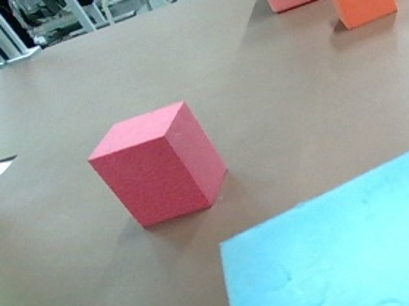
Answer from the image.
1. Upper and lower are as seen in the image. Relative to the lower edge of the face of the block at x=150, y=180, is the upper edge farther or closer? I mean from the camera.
closer
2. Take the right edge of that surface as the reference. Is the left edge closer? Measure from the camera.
no
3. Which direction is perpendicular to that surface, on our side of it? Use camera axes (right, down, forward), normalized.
x=-0.22, y=0.45, z=-0.87
